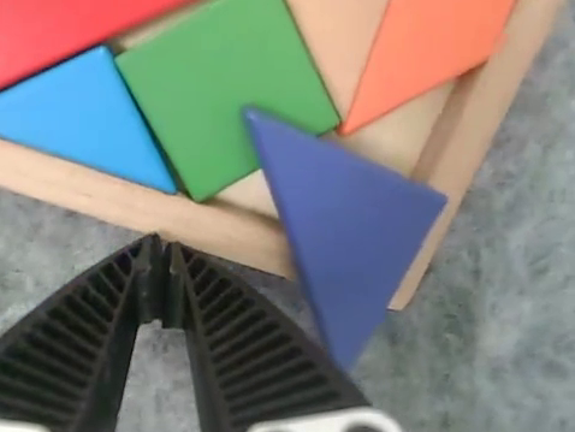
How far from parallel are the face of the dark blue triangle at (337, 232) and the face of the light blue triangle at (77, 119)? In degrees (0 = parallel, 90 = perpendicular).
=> 2°
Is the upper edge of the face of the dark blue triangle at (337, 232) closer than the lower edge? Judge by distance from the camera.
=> yes
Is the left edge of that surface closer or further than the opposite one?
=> closer
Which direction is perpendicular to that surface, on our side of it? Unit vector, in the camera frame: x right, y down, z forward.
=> x=0.26, y=0.31, z=-0.91
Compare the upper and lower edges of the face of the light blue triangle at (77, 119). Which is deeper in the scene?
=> the lower edge
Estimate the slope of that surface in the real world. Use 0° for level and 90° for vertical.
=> 2°
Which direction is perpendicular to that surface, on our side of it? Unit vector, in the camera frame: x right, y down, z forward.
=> x=0.24, y=0.34, z=-0.91
